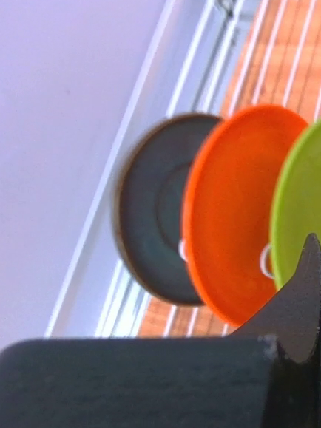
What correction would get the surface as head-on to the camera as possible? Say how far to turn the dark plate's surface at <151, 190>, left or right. Turn it left by 18 degrees.
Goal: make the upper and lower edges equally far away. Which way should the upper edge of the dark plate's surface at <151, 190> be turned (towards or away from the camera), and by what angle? Turn it away from the camera by 1 degree.
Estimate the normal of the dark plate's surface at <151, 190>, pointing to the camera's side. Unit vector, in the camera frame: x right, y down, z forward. [0.32, 0.05, -0.95]
